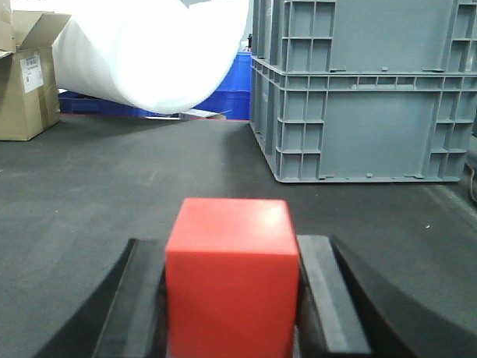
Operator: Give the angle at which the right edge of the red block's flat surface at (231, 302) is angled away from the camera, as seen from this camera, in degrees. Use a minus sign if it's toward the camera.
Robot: 1
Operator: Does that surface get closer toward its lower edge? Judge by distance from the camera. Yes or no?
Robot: No
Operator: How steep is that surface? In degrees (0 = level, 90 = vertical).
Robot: 88 deg
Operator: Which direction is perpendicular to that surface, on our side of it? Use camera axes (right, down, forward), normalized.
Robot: x=0.03, y=0.39, z=-0.92
